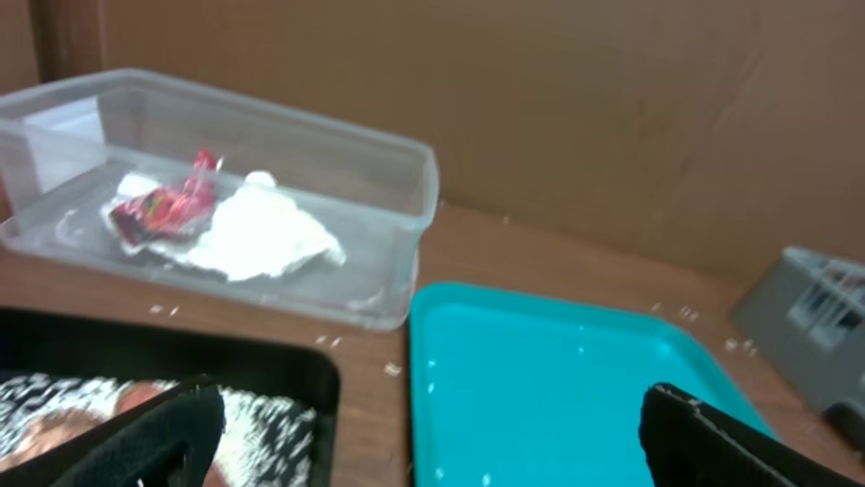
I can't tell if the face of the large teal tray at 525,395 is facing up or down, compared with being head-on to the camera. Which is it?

up

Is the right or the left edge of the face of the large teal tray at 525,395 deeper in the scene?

the right edge

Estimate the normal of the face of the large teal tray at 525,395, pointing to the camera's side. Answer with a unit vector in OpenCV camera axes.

(0.27, -0.83, -0.49)

